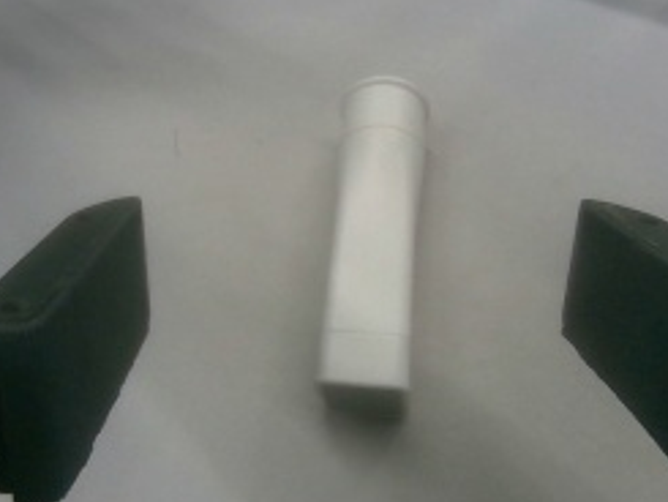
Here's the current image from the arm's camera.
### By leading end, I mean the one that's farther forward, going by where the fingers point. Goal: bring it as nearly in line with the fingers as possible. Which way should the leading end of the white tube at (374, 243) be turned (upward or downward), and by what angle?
Turn it downward by 35 degrees.

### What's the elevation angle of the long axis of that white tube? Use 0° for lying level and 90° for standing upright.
1 degree.

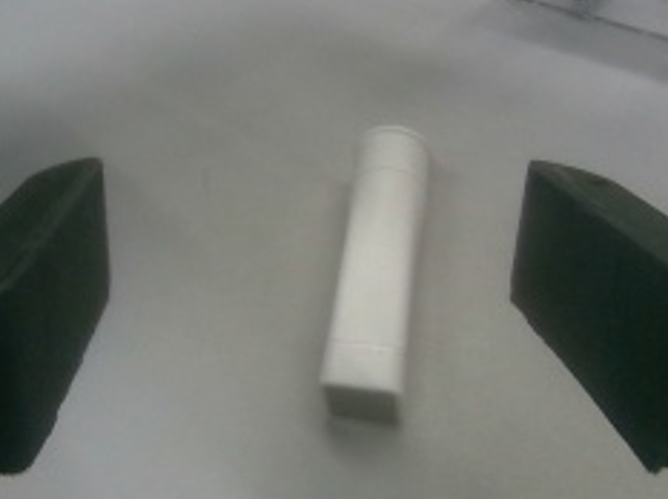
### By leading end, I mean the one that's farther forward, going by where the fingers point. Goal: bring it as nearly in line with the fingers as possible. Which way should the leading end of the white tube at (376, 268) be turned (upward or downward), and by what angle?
Turn it downward by 28 degrees.

